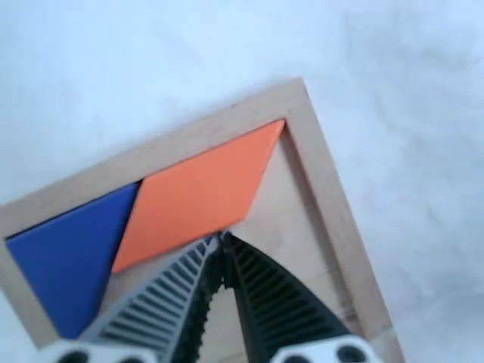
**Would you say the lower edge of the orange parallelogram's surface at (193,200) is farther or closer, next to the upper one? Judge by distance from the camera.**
farther

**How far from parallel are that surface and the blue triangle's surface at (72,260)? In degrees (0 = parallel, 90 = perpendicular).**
1°

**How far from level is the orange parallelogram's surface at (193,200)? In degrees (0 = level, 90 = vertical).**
2°

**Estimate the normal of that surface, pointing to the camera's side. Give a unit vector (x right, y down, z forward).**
x=0.01, y=0.17, z=-0.98

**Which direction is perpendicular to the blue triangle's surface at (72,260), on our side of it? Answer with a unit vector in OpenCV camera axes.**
x=0.00, y=0.18, z=-0.98

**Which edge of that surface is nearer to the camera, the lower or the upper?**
the upper edge

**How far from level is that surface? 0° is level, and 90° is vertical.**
2°

